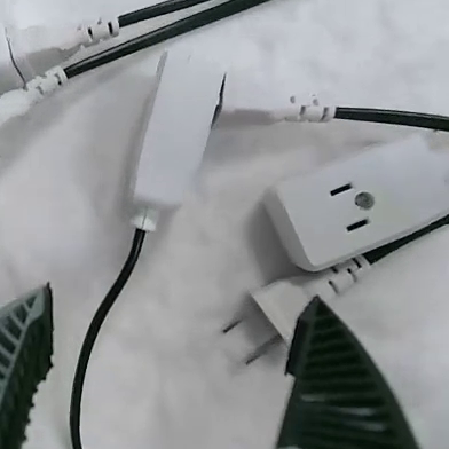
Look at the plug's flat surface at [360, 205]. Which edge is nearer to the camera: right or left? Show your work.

Normal (right, down, forward): (0.13, -0.03, -0.99)
Result: Left.

